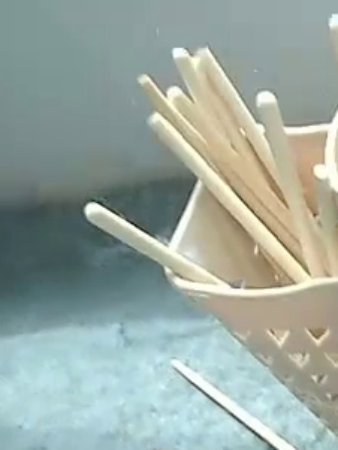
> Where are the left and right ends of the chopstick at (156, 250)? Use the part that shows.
(84, 208) and (223, 289)
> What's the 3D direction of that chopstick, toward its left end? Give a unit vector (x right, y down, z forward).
x=-0.80, y=-0.50, z=-0.33
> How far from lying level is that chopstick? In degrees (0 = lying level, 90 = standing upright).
69°
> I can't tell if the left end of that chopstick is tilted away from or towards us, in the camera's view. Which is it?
towards us
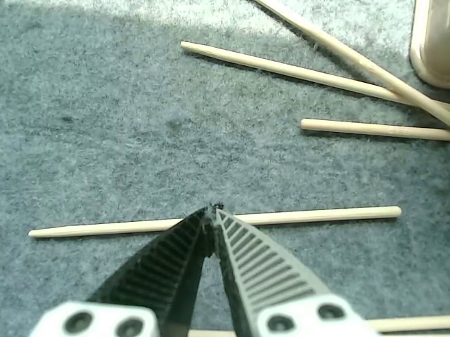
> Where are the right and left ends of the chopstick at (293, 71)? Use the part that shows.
(416, 101) and (180, 44)
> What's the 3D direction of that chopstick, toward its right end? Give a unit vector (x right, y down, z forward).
x=0.95, y=0.28, z=-0.13
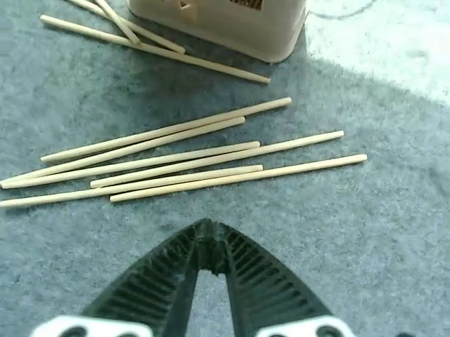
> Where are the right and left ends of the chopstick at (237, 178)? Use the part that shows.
(367, 157) and (109, 199)
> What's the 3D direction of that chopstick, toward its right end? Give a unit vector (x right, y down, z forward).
x=0.99, y=-0.16, z=0.01
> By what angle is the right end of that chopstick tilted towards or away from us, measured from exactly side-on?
3° away from us
